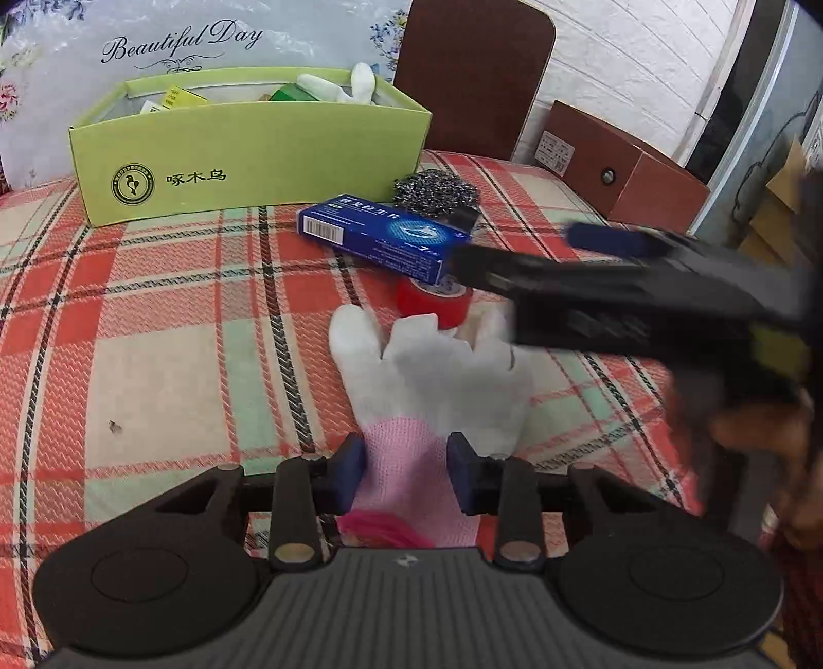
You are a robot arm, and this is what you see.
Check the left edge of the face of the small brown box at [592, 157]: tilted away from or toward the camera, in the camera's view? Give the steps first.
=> Normal (right, down, forward): (-0.89, 0.14, -0.43)
Result: away from the camera
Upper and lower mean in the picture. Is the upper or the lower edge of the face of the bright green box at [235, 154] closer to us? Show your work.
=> Normal (right, down, forward): (0.35, 0.76, -0.54)
Result: the upper edge
